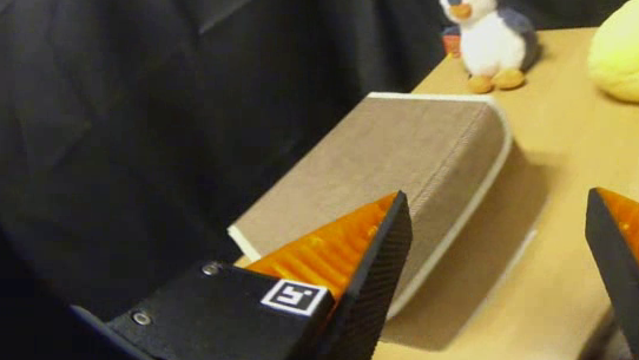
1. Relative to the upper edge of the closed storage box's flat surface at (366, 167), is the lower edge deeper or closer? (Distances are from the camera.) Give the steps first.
Normal (right, down, forward): x=-0.60, y=-0.58, z=-0.56
Result: closer
